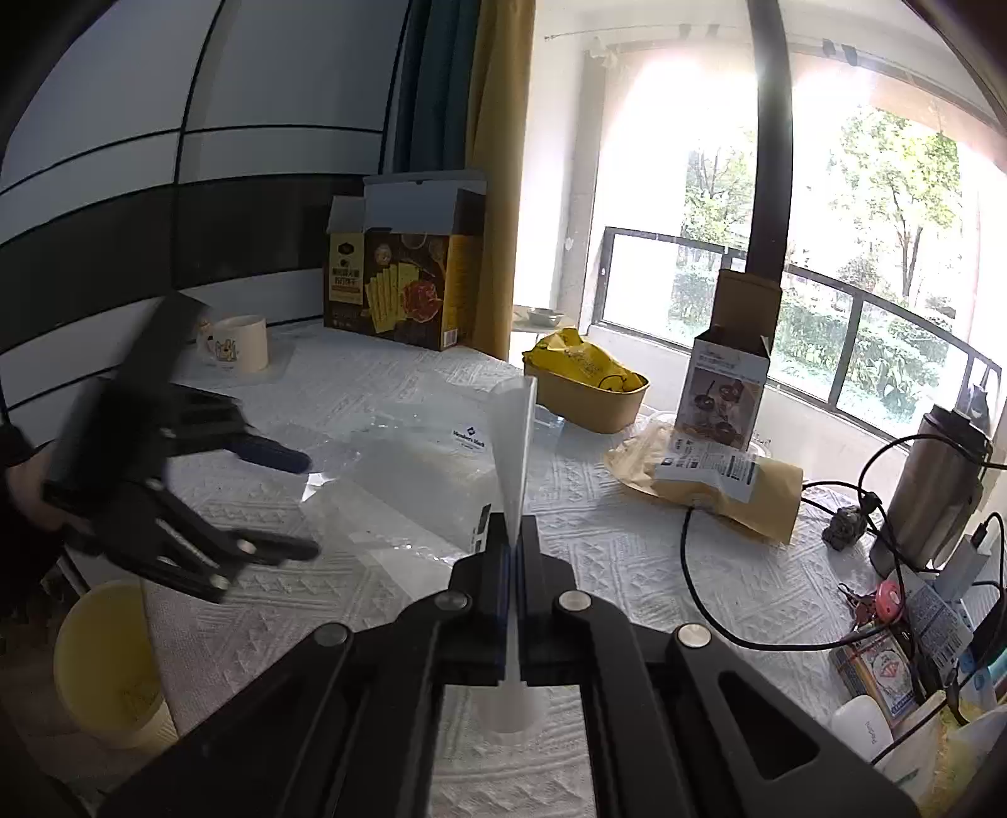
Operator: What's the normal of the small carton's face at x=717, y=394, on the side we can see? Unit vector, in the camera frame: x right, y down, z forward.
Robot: [-0.62, 0.12, -0.77]
